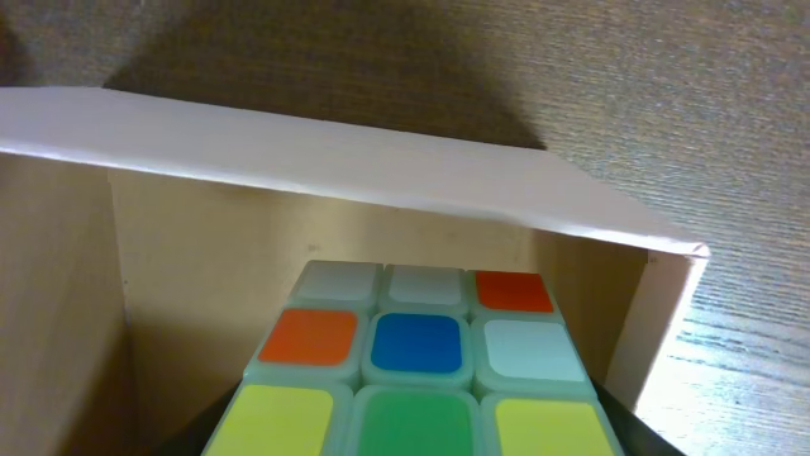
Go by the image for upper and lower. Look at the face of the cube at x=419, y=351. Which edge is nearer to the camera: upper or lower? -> lower
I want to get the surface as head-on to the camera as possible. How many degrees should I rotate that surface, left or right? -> turn it left by 3 degrees
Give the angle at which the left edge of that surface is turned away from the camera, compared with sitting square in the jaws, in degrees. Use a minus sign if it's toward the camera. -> 0
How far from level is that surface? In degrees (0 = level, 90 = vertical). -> 79 degrees
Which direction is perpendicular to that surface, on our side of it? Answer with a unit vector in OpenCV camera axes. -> [0.01, -0.86, -0.51]
